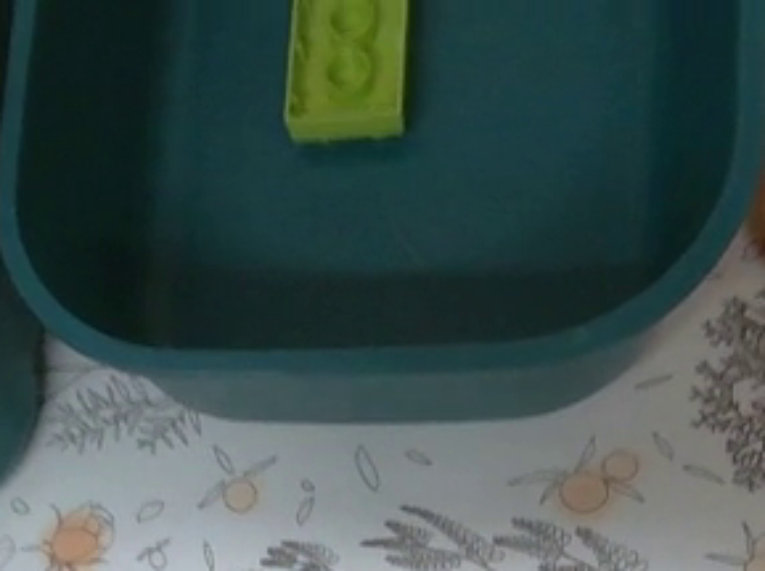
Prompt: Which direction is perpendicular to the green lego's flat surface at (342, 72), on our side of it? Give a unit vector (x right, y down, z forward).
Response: (-0.12, -0.46, -0.88)

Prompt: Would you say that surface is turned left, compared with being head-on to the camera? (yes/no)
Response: yes

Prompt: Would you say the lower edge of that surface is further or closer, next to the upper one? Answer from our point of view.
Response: closer

